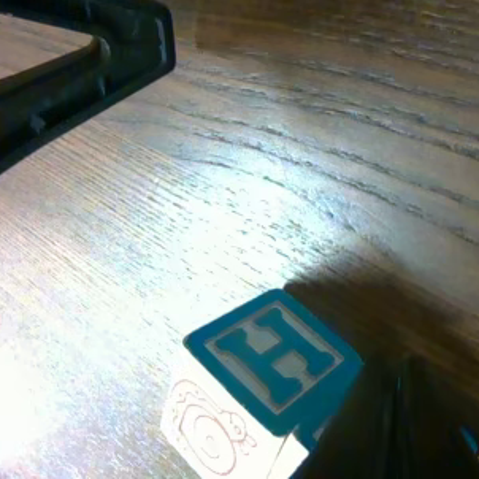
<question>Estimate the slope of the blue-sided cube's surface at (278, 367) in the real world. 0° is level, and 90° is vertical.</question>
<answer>86°.</answer>
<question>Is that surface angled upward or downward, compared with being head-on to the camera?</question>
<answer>Up.</answer>
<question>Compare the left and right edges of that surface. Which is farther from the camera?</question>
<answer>Right.</answer>
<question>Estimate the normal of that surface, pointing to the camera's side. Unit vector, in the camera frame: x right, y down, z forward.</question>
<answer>(0.09, -0.79, -0.61)</answer>
